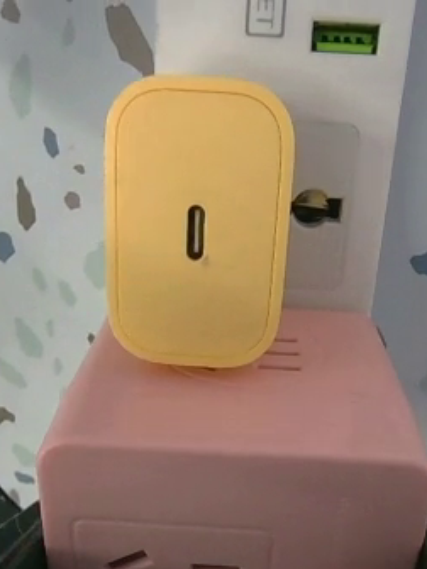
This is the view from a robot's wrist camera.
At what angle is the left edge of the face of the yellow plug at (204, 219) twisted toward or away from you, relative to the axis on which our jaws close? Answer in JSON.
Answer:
{"direction": "away", "degrees": 1}
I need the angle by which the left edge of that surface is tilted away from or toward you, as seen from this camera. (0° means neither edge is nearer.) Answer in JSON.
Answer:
{"direction": "away", "degrees": 4}
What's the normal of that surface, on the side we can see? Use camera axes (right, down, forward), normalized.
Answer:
x=-0.06, y=0.13, z=-0.99
